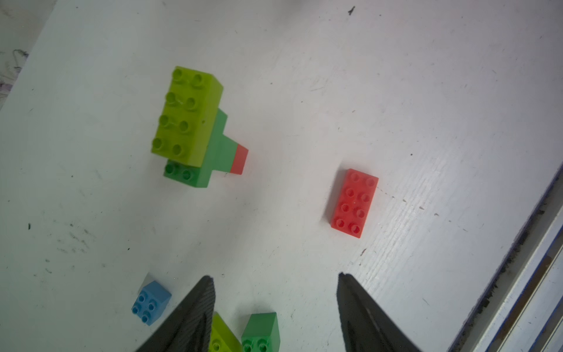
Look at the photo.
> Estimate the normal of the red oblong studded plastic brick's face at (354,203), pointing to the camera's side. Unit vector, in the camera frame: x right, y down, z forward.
(-0.22, -0.08, -0.97)
